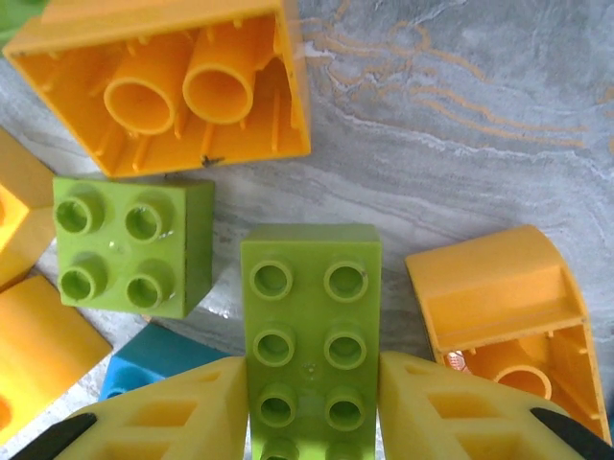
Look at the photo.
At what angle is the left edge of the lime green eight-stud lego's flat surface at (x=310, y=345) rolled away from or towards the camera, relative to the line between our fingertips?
Away by 3 deg.

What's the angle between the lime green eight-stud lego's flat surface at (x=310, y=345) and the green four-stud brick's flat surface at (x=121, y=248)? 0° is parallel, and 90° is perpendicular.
2 deg.

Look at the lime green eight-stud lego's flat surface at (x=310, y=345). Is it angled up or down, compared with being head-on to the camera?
Down.

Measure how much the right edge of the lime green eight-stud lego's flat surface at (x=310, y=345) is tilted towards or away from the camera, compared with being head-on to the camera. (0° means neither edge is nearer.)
Towards by 4 deg.

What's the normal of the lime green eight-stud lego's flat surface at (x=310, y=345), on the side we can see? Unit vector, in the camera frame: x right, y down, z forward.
(-0.06, 0.19, -0.98)

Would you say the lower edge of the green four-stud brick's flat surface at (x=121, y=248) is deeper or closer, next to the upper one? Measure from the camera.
Deeper.

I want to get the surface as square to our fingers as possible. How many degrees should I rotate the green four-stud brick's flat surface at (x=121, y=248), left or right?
Turn it right by 5 deg.

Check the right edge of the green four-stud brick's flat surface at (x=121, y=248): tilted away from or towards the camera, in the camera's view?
Towards.

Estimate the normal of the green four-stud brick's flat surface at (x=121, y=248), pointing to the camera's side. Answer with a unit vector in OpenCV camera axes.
(-0.09, 0.22, -0.97)

